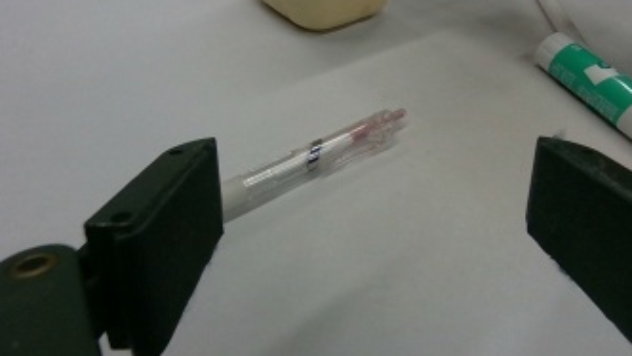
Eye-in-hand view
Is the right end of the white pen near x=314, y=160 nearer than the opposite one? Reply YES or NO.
NO

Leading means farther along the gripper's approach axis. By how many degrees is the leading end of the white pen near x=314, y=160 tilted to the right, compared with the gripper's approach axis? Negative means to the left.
53

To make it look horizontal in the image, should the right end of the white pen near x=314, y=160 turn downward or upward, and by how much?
Turn it 24 deg downward.

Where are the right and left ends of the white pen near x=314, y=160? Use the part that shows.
x=407, y=118 and x=217, y=204

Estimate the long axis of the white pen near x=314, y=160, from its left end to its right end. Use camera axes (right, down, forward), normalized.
(0.82, -0.39, 0.42)

